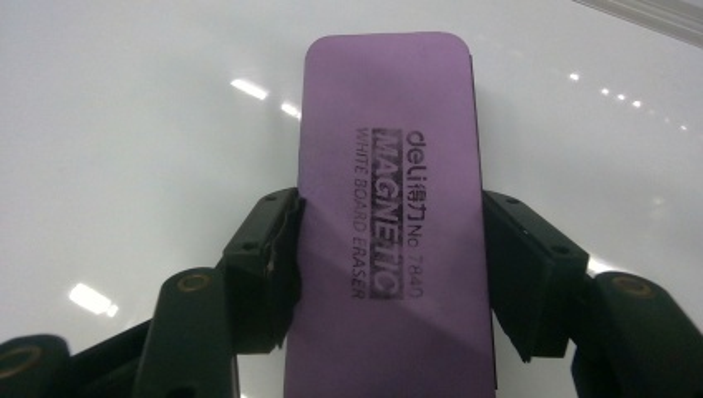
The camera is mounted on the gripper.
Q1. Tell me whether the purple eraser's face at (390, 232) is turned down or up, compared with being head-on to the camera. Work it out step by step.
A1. Normal (right, down, forward): x=-0.08, y=-0.25, z=-0.97
Result: up

